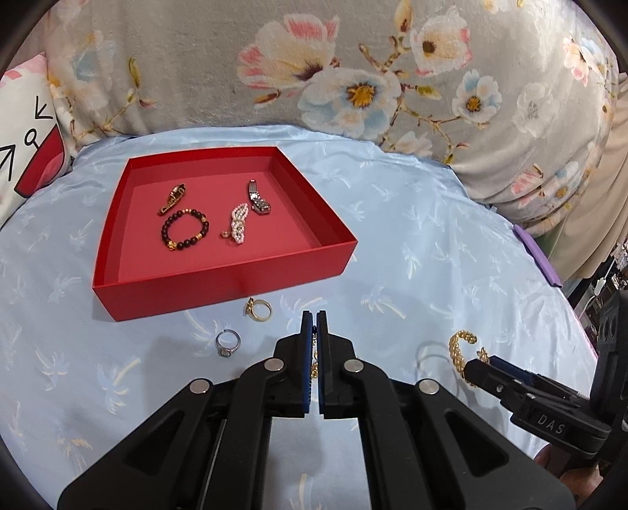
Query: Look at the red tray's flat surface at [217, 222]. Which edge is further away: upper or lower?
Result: upper
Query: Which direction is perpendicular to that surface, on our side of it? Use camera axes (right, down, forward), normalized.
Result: [0.25, -0.69, -0.68]
